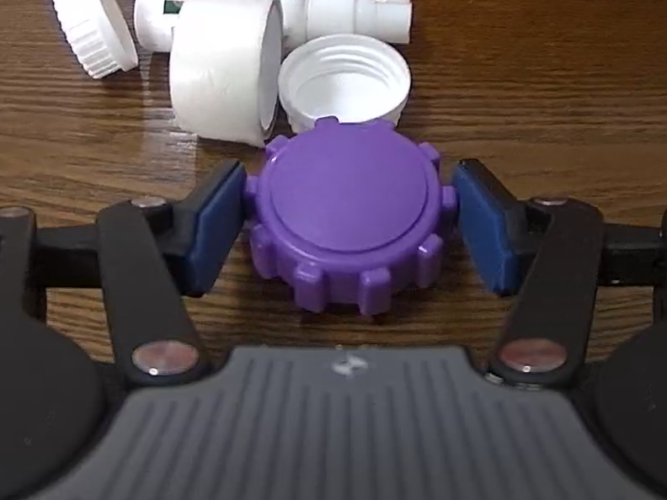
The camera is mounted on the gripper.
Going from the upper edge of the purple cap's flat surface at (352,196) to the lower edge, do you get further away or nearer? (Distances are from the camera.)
Nearer.
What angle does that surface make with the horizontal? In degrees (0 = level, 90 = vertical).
5°.
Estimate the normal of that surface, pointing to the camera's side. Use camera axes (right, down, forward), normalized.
x=-0.02, y=-0.45, z=-0.89
